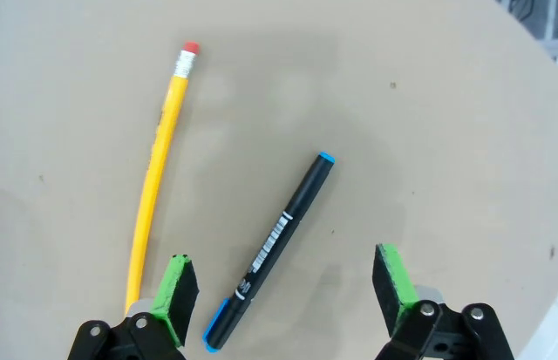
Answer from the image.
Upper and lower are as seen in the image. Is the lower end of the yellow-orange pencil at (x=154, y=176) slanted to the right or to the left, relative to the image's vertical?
Left.
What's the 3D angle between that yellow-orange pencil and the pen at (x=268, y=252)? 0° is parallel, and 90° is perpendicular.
12 degrees.
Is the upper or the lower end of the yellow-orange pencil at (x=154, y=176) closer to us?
Upper.
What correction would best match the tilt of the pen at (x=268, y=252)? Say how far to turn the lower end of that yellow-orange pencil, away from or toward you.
Turn it away from me by 1 degree.
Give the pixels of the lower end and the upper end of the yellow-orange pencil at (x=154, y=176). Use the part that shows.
(x=129, y=313) and (x=193, y=42)
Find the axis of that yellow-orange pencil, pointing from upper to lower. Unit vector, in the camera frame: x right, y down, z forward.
x=-0.32, y=0.93, z=0.19
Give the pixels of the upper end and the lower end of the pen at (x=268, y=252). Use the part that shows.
(x=329, y=154) and (x=206, y=349)
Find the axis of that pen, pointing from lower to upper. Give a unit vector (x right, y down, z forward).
x=0.51, y=-0.85, z=-0.13
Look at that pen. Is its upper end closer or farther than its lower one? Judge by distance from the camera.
Closer.
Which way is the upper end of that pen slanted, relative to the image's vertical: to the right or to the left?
Right.
